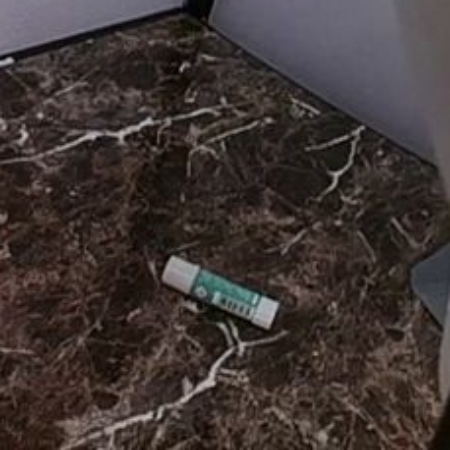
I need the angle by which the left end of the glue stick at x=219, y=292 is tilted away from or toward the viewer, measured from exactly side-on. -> Away from the viewer by 5 degrees
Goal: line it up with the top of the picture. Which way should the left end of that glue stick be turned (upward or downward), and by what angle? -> Turn it downward by 24 degrees
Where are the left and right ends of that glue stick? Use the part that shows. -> x=164, y=267 and x=274, y=315
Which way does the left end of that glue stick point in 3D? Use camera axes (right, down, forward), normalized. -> x=-0.91, y=-0.39, z=0.12
